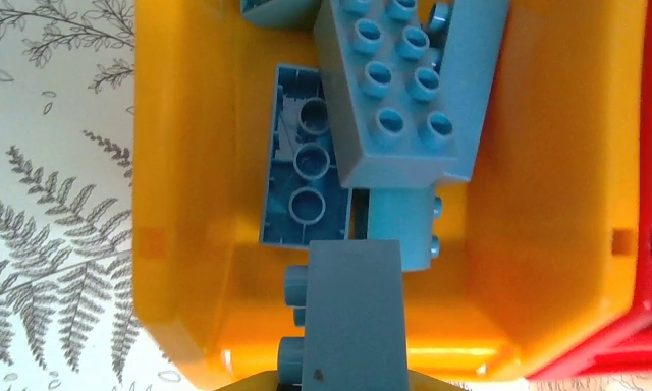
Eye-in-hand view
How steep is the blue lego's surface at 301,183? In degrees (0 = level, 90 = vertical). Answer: 4 degrees
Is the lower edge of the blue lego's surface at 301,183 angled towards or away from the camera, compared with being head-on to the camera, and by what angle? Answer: 8 degrees towards the camera
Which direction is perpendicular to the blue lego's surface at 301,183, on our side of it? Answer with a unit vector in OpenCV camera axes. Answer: [0.05, -0.11, -0.99]
